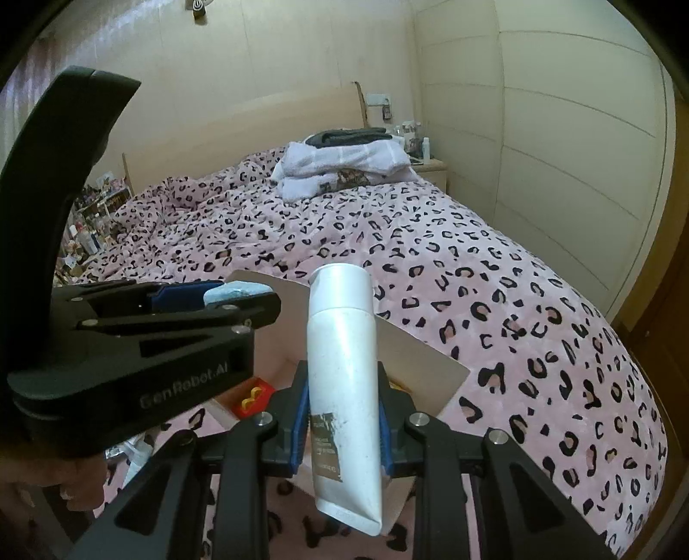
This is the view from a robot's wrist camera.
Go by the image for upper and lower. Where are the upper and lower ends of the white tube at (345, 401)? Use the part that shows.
(342, 263) and (348, 536)
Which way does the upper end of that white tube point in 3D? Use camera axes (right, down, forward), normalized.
x=-0.03, y=-0.87, z=0.49
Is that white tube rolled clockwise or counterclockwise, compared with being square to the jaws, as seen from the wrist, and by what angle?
Counterclockwise by 1 degree.
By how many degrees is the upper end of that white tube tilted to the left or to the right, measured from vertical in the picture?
To the left by 1 degree.
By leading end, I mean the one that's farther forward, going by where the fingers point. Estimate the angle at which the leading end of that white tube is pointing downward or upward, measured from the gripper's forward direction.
Upward by 49 degrees.
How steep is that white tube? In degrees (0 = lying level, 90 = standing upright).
23 degrees.
